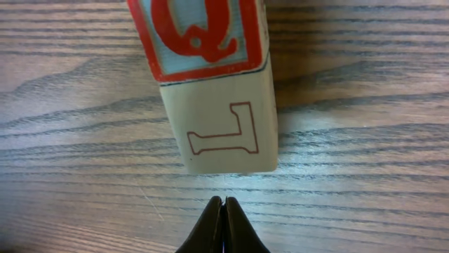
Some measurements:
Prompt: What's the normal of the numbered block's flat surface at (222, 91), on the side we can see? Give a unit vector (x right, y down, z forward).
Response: [-0.15, 0.54, -0.83]

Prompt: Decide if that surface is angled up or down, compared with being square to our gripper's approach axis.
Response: down

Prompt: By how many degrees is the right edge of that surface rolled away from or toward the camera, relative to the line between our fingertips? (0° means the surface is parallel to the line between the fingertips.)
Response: 8° toward

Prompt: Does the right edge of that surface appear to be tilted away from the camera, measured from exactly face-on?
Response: no

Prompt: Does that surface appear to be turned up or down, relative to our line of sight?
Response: down

